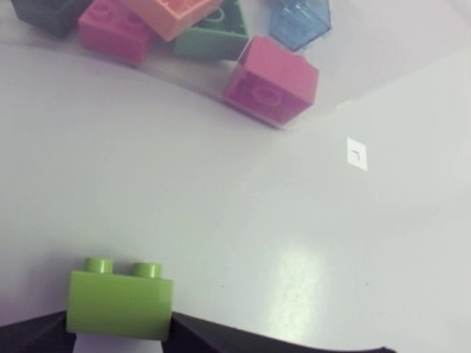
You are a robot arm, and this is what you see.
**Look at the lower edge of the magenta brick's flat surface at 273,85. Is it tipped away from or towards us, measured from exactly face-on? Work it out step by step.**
Normal (right, down, forward): [-0.27, 0.91, -0.33]
Result: Away from us

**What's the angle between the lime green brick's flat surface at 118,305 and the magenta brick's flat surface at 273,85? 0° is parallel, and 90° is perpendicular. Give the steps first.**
Normal (right, down, forward): [0.34, -0.26, -0.90]
Other normal: [-0.27, 0.91, -0.33]
Result: 88 degrees

